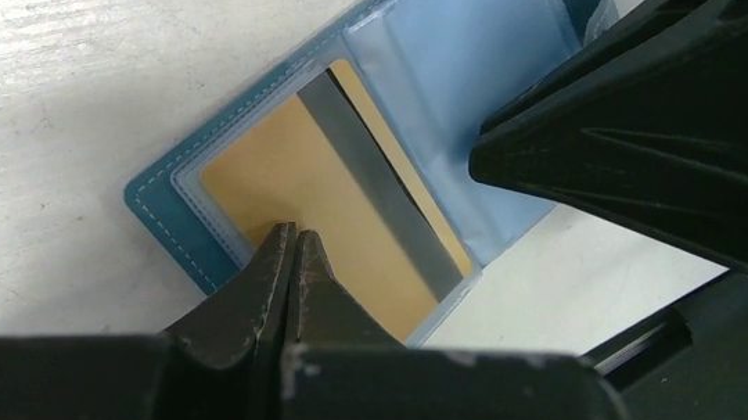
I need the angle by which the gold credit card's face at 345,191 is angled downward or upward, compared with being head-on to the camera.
downward by 9°
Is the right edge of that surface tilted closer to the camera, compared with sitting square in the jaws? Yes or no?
no
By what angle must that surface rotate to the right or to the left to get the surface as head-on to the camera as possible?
turn it to the left by 26°
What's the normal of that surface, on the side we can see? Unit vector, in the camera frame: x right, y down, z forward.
(0.47, 0.16, -0.87)
